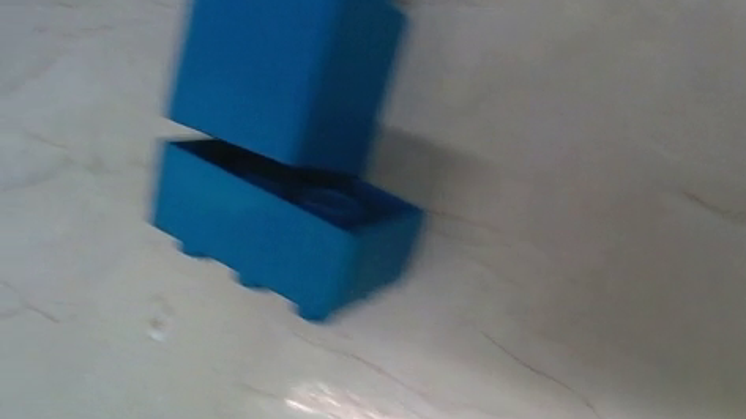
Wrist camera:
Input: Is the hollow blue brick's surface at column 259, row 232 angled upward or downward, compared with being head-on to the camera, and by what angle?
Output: down by 5 degrees
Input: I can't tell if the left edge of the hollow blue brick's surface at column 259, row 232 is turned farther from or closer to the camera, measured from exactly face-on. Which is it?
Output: farther
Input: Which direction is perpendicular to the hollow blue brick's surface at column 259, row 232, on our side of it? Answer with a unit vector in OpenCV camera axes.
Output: (-0.45, 0.03, -0.89)
